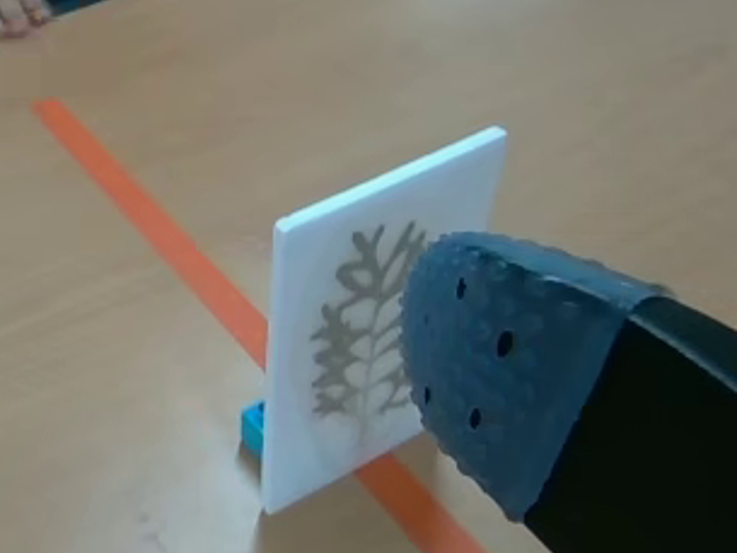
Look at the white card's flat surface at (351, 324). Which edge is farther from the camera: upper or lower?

lower

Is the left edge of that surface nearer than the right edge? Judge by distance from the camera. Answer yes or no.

yes

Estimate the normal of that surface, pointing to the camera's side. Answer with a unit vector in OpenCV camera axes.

(0.67, 0.53, -0.52)

